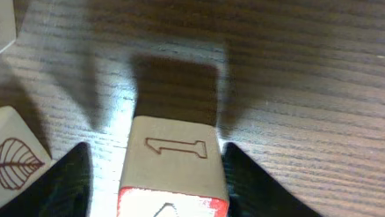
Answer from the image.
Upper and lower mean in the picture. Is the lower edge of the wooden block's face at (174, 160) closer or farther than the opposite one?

closer

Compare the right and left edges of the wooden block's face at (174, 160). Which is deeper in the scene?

the right edge

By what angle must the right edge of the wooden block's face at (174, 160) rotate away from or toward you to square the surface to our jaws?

turn it 6° toward me

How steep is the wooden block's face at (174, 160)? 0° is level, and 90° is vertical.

87°

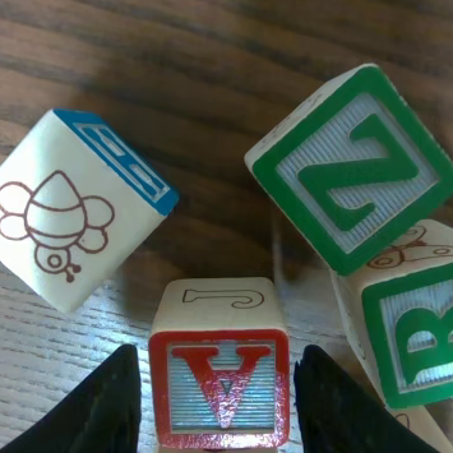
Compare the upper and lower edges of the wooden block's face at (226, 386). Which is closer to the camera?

the upper edge

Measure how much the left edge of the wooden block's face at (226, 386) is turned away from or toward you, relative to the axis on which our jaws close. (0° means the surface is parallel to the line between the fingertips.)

1° away from me

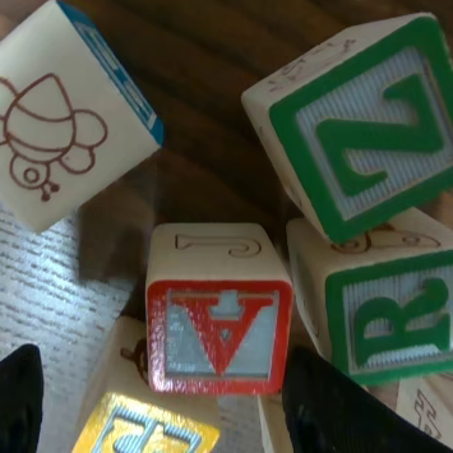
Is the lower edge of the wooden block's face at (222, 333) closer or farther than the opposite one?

farther

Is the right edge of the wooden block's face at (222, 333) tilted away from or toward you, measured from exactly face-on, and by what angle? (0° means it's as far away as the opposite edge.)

7° away from me

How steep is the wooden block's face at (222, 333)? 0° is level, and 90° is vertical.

1°

